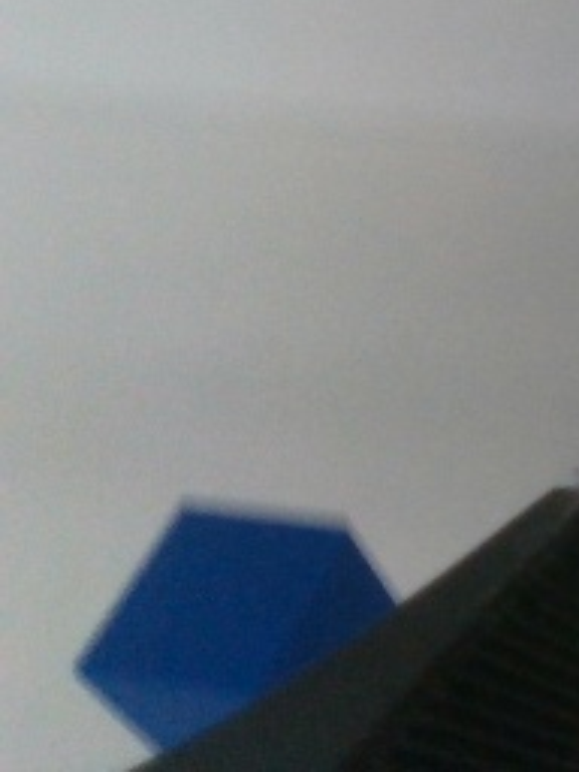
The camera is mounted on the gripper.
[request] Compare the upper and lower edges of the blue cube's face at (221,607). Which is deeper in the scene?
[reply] Upper.
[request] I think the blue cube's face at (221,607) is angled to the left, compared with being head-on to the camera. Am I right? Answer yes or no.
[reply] Yes.
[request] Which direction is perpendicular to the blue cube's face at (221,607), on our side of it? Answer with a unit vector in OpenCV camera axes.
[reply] [-0.37, -0.63, -0.68]
